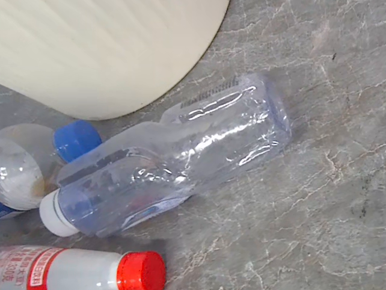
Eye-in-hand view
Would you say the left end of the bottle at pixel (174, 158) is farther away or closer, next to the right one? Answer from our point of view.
Farther away

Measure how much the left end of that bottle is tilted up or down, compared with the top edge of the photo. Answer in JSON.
{"direction": "down", "degrees": 26}

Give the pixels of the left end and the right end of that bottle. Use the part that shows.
(42, 221) and (283, 105)

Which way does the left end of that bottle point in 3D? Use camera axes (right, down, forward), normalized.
[-0.82, 0.40, 0.40]

